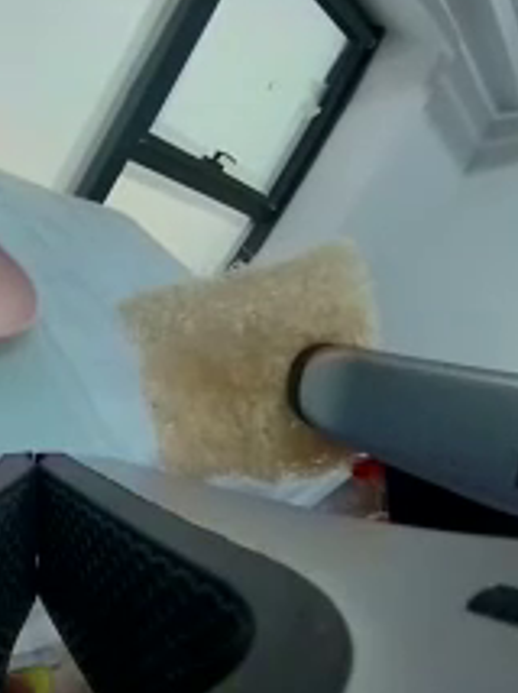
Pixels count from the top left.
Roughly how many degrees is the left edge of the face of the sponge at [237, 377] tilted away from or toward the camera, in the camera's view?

Away from the camera by 10 degrees.

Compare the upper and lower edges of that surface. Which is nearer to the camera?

The upper edge.

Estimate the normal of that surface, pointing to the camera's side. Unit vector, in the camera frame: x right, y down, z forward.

x=-0.13, y=0.09, z=-0.99

